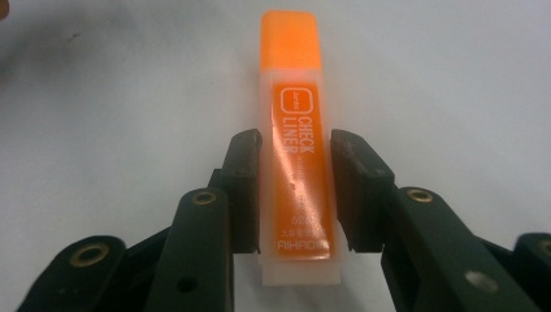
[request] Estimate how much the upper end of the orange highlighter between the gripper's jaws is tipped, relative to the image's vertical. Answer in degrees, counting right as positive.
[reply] -4
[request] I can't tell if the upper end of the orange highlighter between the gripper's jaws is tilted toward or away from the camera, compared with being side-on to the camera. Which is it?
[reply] away
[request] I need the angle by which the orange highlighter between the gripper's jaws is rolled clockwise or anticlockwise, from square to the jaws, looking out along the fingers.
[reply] 3° anticlockwise
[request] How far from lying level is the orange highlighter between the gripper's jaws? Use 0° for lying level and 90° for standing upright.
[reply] 8°
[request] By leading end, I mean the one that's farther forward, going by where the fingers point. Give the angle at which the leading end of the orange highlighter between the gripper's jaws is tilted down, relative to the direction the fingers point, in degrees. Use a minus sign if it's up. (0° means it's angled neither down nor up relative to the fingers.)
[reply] -50
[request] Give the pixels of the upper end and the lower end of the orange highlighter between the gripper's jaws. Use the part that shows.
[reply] (283, 9) and (300, 285)
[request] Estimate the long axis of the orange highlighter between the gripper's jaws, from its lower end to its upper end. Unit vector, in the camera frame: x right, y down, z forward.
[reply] [-0.03, -0.93, 0.37]
